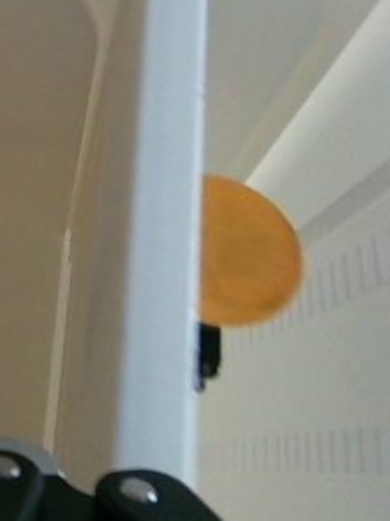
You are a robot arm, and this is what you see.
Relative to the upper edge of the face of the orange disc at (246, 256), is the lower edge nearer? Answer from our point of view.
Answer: yep
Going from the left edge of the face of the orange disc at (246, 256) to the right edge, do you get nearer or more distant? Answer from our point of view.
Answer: more distant
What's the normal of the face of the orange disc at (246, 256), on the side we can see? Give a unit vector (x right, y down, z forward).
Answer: [0.29, -0.33, -0.90]
